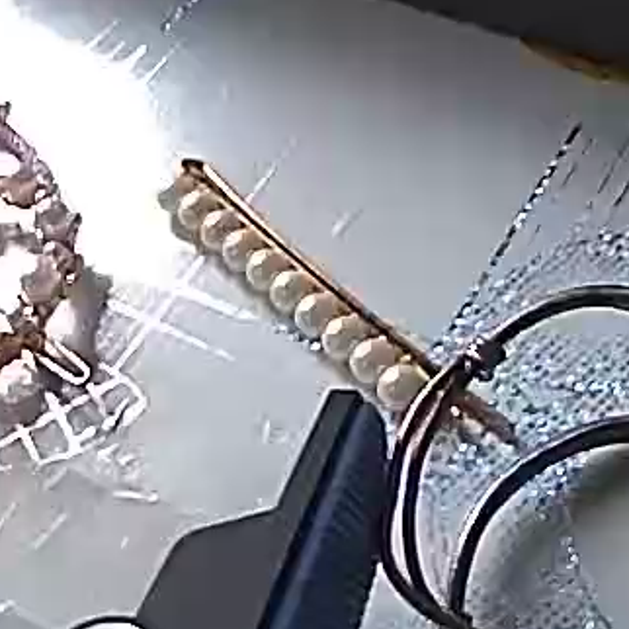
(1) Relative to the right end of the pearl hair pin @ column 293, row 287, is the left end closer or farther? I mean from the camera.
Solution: farther
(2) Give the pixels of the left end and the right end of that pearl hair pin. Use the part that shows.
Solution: column 170, row 176 and column 420, row 394
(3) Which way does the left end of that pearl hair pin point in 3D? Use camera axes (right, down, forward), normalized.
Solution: (-0.63, -0.54, 0.56)
